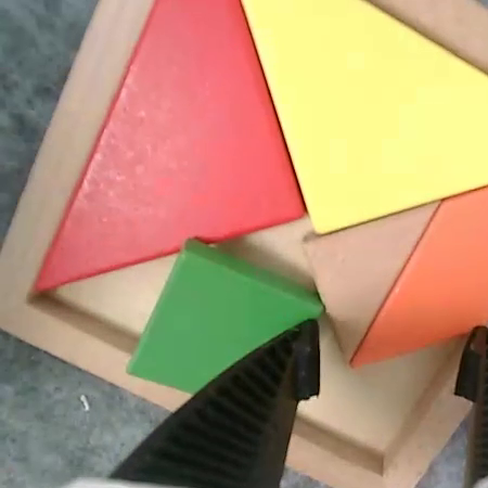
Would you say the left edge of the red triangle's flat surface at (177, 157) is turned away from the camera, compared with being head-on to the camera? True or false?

true

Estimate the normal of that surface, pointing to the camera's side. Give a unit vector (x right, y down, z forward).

(-0.21, 0.22, -0.95)

